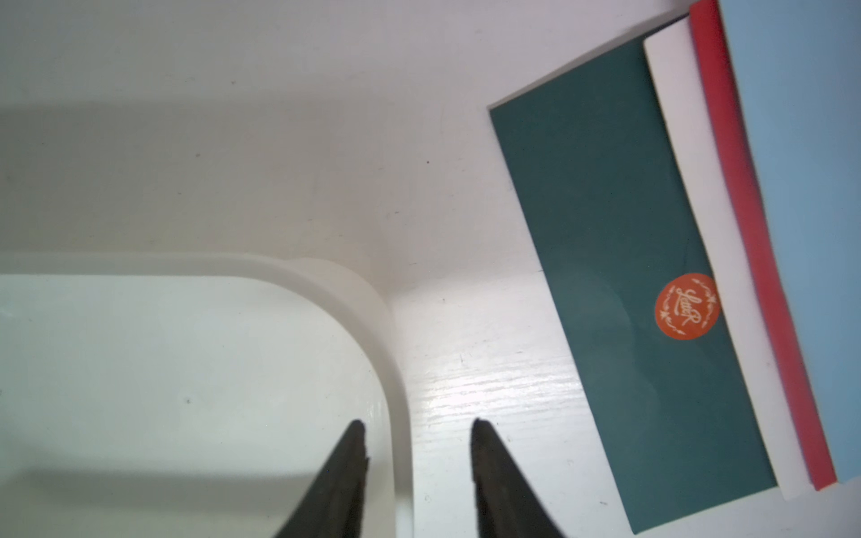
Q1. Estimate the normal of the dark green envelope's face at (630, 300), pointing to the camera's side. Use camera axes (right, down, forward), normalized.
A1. x=-0.02, y=0.18, z=-0.98

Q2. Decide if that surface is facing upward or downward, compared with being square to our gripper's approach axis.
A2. Upward

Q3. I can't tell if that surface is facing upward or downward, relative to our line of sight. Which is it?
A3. Downward

